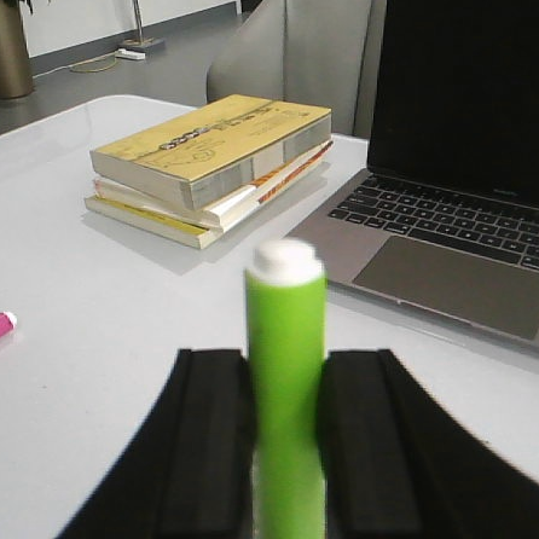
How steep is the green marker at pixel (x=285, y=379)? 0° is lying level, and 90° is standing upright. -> 79°
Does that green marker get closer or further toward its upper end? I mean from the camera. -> closer
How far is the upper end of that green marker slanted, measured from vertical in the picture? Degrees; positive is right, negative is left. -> -1
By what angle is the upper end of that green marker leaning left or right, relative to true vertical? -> 1° right
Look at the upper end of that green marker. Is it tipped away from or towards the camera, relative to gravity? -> away from the camera
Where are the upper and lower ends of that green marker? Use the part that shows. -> (x=283, y=238) and (x=287, y=538)
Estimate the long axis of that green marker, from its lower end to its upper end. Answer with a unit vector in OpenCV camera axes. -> (-0.02, -0.92, -0.39)
